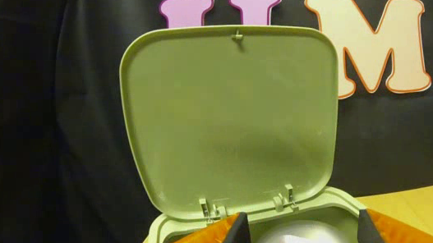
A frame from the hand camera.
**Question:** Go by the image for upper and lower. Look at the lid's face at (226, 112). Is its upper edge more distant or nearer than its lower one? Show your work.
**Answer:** Normal (right, down, forward): x=0.07, y=0.29, z=-0.95
Result: nearer

